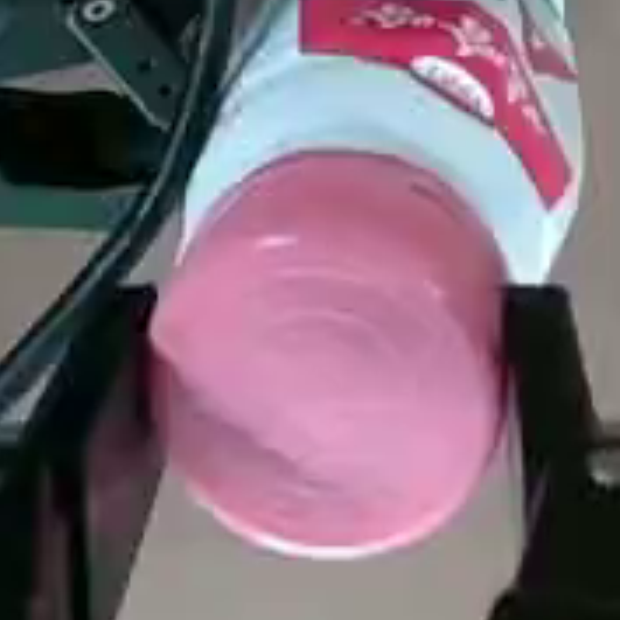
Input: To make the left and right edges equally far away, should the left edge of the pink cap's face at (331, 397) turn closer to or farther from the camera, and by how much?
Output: turn it closer to the camera by 7 degrees
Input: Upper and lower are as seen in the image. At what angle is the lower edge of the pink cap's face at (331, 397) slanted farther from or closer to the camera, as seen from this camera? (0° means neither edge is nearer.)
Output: farther from the camera by 18 degrees
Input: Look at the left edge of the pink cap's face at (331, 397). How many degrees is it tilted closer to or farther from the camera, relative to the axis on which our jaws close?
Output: farther from the camera by 3 degrees
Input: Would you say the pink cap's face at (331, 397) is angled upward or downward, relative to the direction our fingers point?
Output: upward
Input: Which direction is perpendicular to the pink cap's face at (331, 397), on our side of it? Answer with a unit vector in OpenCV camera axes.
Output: x=-0.14, y=0.25, z=-0.96
